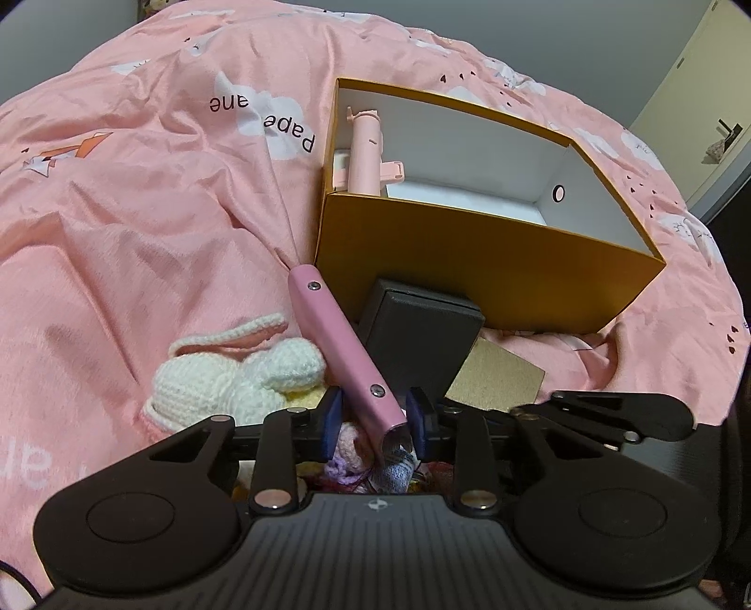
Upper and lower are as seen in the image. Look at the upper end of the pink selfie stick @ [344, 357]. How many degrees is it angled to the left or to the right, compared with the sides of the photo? 31° left
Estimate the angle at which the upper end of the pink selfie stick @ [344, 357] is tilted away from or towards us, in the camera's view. 31° away
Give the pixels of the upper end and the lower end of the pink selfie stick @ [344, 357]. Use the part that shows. [293, 268] and [398, 444]
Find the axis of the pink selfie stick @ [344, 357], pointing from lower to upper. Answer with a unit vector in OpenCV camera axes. [-0.49, -0.68, 0.55]
